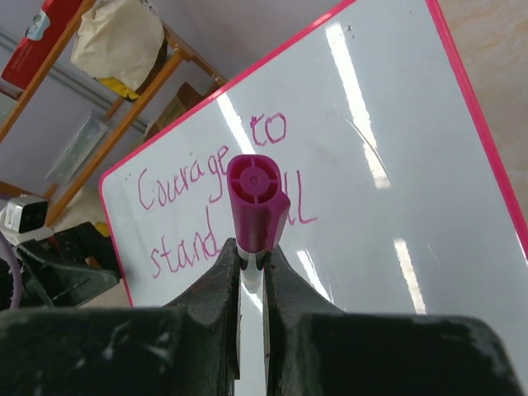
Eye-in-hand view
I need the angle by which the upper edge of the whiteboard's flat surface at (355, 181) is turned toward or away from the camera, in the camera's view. toward by 4 degrees
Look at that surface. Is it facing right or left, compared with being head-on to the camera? left
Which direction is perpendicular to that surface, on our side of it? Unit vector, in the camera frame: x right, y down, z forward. (-0.54, 0.12, -0.84)
